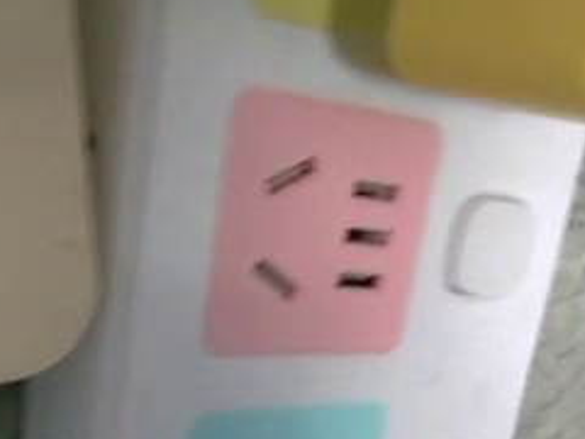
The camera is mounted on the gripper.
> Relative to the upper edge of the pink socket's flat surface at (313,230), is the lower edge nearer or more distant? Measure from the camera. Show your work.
Normal (right, down, forward): [0.54, 0.21, -0.82]
Result: More distant
